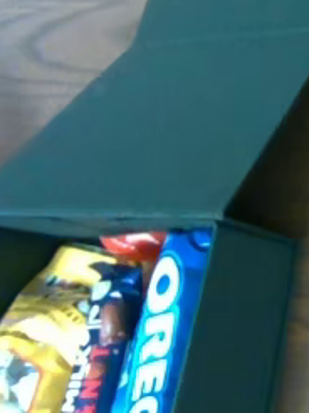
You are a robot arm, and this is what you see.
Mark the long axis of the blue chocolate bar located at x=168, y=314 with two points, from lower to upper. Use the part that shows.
x=140, y=412 and x=192, y=227
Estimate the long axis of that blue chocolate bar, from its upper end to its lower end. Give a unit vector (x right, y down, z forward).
(-0.22, 0.94, -0.24)
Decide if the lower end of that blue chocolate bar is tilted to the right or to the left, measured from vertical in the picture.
left
